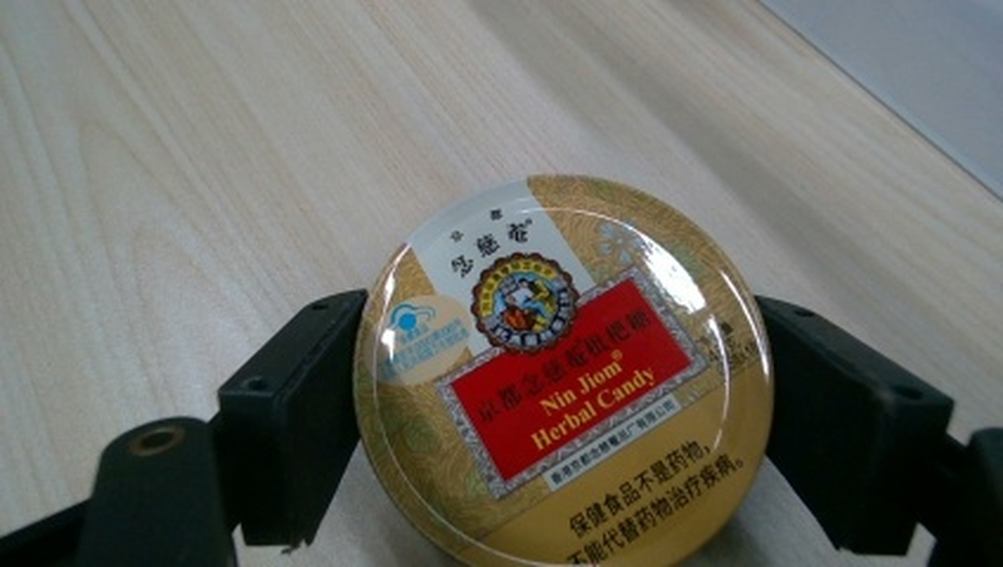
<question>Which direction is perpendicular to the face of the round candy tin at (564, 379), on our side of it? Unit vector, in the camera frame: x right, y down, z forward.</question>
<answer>x=-0.04, y=-0.31, z=-0.95</answer>
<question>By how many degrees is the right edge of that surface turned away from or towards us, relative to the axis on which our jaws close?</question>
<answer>towards by 3°</answer>
